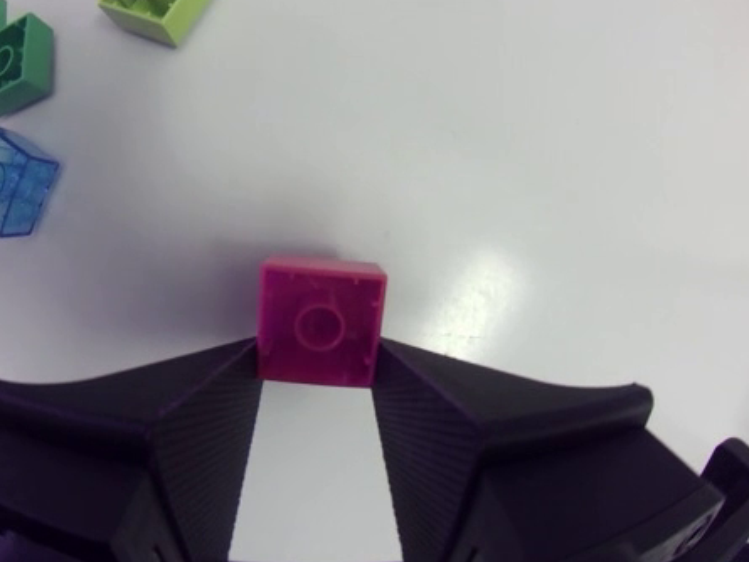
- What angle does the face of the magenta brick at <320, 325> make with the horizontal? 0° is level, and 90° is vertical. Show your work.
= Normal (right, down, forward): x=0.12, y=0.22, z=-0.97
Up: x=0.19, y=0.15, z=-0.97
Result: 5°
